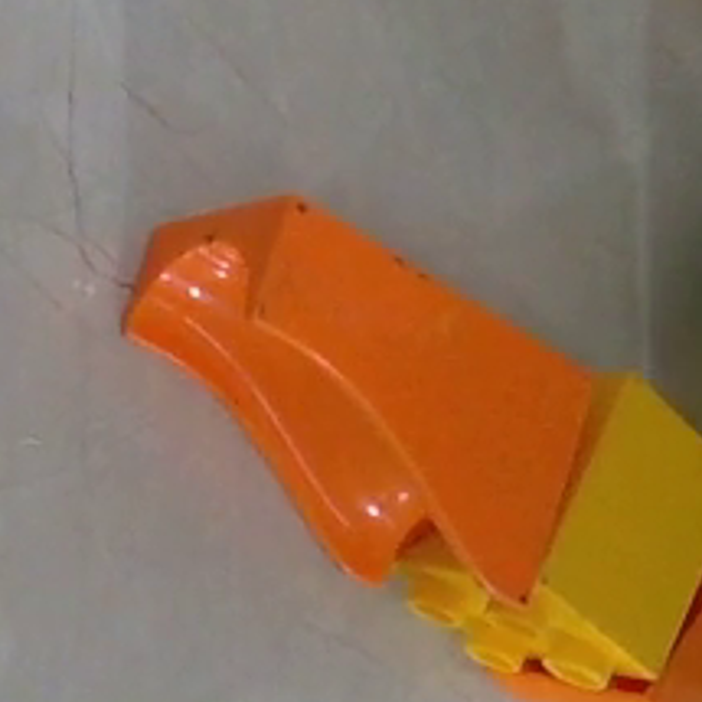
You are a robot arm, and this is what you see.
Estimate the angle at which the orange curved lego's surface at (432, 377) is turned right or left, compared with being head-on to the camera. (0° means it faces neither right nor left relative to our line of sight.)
46 degrees right
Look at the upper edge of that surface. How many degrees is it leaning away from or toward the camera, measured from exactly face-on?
1 degree away
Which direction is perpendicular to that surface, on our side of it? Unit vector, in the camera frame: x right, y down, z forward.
(0.67, -0.04, -0.74)
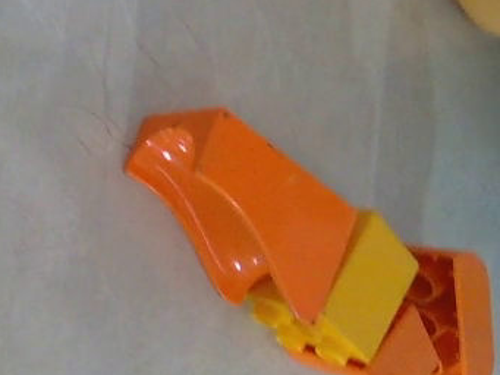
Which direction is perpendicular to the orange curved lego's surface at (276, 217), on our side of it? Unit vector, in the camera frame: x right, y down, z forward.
(0.72, 0.06, -0.69)
